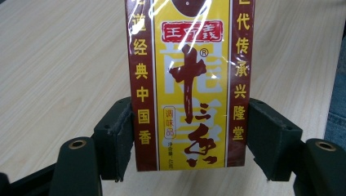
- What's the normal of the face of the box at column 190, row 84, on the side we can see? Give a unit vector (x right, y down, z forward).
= (0.05, 0.15, -0.99)
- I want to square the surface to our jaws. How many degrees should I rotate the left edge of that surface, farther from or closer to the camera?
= Turn it 3 degrees farther from the camera
